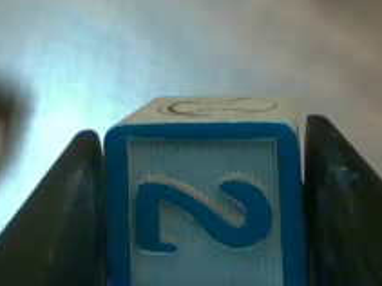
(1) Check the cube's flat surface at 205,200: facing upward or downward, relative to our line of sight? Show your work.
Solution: Normal (right, down, forward): [-0.13, 0.21, -0.97]
Result: Downward.
